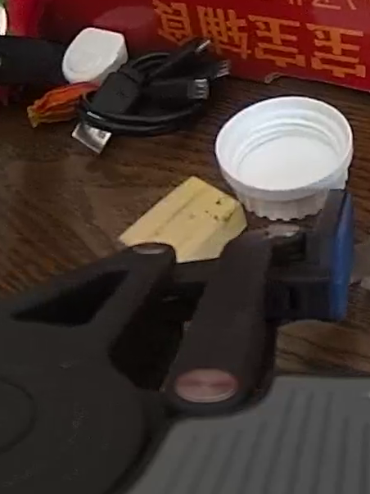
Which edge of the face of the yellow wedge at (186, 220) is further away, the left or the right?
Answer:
the left edge
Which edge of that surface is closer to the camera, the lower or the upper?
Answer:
the lower edge
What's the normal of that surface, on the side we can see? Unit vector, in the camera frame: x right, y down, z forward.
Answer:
(-0.25, -0.63, -0.74)
